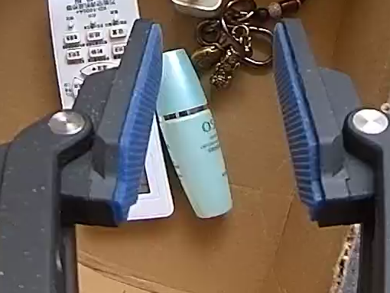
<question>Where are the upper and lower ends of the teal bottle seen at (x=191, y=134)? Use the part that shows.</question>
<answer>(x=171, y=50) and (x=213, y=217)</answer>
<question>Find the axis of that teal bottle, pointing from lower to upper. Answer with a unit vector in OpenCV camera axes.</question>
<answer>[-0.23, -0.96, -0.15]</answer>
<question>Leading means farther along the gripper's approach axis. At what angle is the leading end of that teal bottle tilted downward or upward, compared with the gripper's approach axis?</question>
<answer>up by 56°</answer>
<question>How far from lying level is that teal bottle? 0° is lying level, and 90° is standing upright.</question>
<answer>1°</answer>
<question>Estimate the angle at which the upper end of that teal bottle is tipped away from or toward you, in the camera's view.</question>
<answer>toward by 7°</answer>
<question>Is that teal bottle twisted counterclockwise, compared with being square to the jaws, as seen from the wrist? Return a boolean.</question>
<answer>true</answer>
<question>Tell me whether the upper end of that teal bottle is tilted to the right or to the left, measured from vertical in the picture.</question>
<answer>left</answer>
